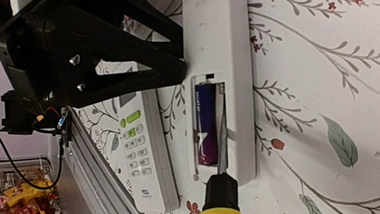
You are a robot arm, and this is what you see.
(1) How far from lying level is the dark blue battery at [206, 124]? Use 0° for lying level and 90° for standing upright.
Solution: 1 degree.
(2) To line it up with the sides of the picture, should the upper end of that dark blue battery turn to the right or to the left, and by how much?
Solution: Turn it right by 3 degrees.
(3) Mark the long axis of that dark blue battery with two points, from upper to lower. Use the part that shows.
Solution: [204, 84] and [208, 165]
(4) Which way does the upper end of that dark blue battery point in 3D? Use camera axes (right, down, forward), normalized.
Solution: [-0.05, -1.00, -0.02]
